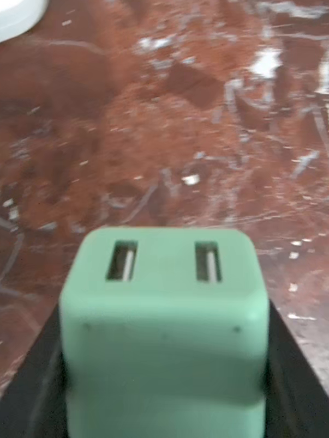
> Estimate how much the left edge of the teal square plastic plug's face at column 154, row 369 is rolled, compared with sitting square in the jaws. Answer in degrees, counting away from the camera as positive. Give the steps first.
Normal (right, down, forward): (-0.03, 0.48, -0.87)
Line between the fingertips: (1.00, 0.00, -0.01)
Result: 1
